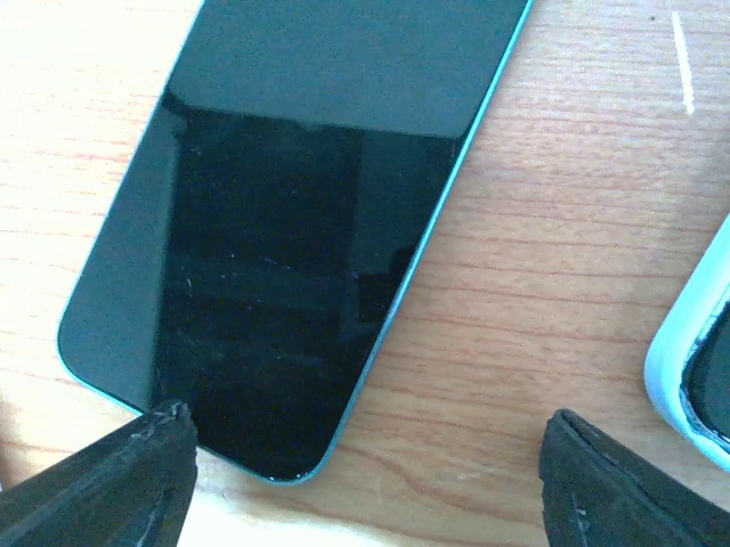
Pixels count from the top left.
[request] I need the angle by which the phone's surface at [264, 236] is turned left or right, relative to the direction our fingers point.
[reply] left by 5°
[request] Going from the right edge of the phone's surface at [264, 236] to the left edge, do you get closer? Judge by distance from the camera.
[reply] no
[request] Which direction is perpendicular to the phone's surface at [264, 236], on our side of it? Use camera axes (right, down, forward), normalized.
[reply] x=-0.10, y=-0.07, z=-0.99
